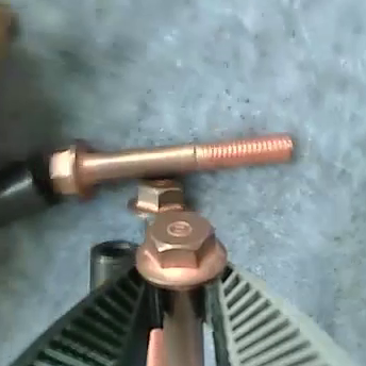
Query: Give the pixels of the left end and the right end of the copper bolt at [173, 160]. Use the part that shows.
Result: [50, 172] and [293, 147]
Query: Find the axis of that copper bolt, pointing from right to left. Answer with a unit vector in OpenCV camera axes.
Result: [-0.98, 0.10, 0.14]
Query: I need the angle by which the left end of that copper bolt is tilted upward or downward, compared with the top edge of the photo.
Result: Down by 6°.
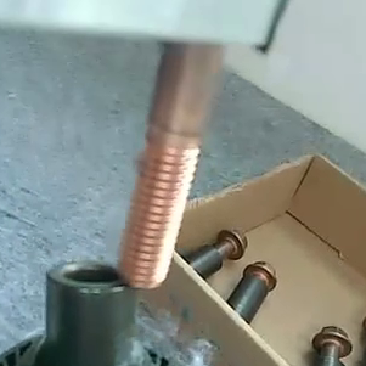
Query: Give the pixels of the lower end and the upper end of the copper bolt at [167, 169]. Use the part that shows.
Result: [140, 288] and [197, 41]
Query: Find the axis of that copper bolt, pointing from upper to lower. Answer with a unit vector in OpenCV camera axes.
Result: [-0.22, 0.94, 0.27]
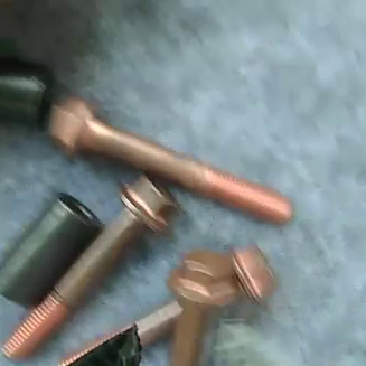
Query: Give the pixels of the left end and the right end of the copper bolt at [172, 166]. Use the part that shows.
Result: [49, 116] and [292, 215]
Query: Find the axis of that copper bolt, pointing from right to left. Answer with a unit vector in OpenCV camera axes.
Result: [-0.92, -0.37, -0.09]
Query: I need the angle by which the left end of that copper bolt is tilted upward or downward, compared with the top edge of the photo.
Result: Up by 22°.
